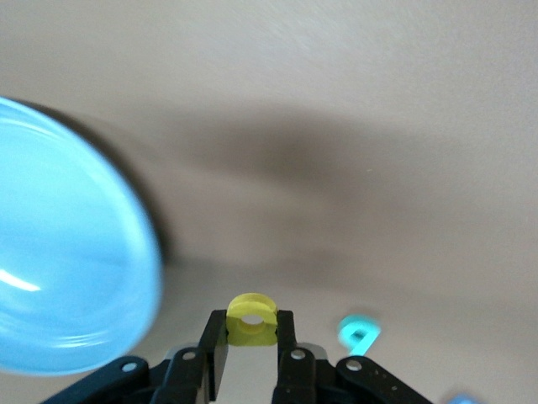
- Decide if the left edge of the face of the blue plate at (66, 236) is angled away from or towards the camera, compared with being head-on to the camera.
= away
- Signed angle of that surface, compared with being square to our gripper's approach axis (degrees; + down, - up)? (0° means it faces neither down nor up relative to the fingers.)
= 16
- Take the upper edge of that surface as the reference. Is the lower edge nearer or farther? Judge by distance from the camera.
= farther
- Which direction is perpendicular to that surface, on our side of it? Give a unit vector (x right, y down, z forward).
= x=-0.10, y=0.34, z=-0.93
